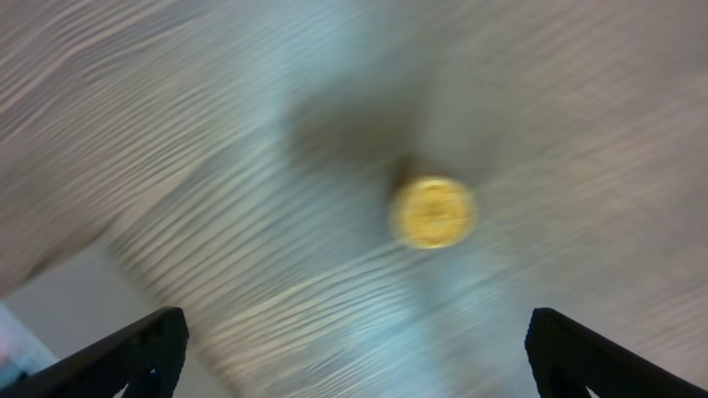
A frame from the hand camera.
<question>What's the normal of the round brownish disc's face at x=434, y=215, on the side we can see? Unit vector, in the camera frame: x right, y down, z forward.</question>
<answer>[-0.01, 0.26, -0.97]</answer>
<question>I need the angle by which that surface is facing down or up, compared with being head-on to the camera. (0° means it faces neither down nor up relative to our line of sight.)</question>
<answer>down by 18 degrees</answer>
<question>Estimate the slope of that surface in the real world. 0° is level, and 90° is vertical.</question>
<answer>2 degrees</answer>
